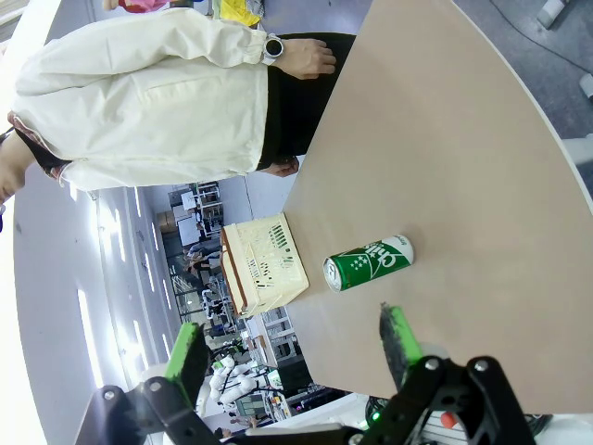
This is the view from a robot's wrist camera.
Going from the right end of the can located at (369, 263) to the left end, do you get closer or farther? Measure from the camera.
Closer
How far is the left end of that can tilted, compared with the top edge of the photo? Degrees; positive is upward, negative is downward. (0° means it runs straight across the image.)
-19
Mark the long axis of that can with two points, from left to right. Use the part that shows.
(325, 277) and (412, 247)
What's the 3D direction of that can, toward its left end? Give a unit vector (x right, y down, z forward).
x=-0.91, y=0.23, z=-0.35
